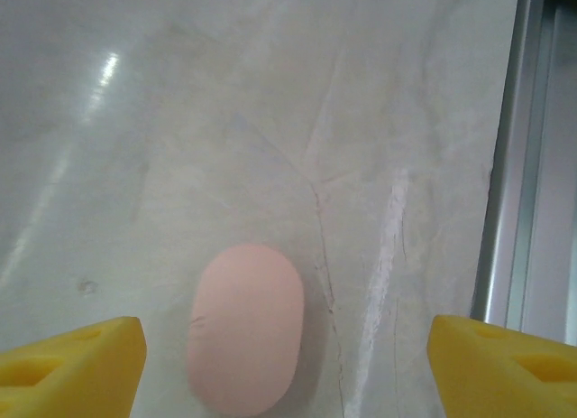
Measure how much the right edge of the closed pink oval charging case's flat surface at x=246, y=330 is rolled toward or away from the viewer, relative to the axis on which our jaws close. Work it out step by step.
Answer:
Normal (right, down, forward): [0.14, -0.23, -0.96]
Line between the fingertips: [1.00, -0.01, 0.01]
Result: away from the viewer by 8 degrees
